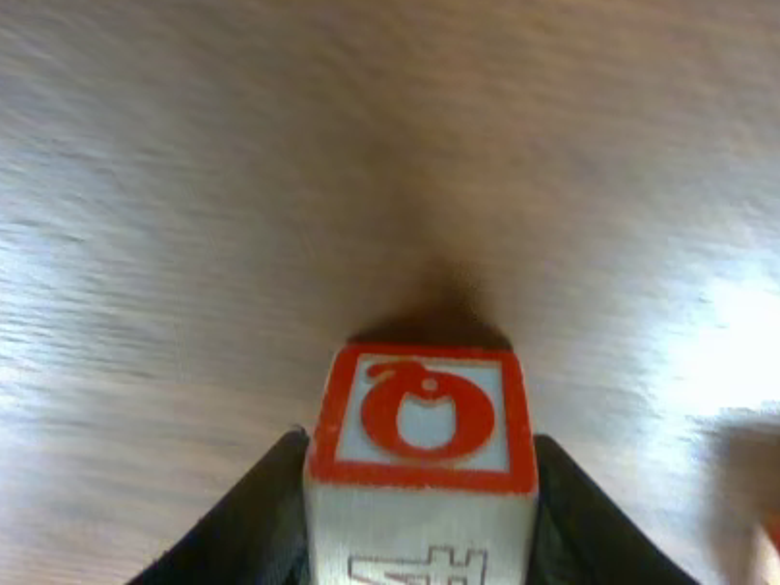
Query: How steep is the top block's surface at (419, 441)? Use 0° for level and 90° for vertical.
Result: 87 degrees
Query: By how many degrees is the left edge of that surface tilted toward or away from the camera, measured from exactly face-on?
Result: Toward the camera by 4 degrees
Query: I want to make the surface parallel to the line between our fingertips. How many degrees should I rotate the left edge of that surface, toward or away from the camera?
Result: Turn it away from the camera by 3 degrees
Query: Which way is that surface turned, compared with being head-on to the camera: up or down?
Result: Up
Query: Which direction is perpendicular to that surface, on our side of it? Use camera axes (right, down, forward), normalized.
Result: x=0.03, y=-0.82, z=-0.58
